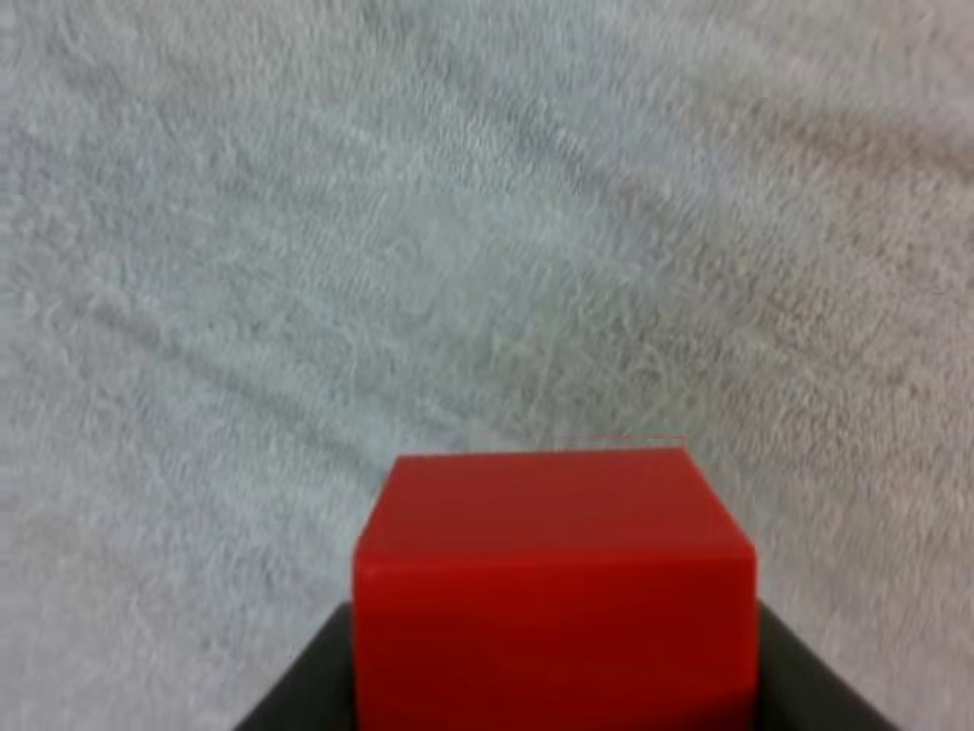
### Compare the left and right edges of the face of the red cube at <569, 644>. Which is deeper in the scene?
Right

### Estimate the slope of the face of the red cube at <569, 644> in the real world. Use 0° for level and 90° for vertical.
12°

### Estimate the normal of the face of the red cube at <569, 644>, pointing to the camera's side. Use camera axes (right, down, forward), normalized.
(0.07, -0.02, -1.00)

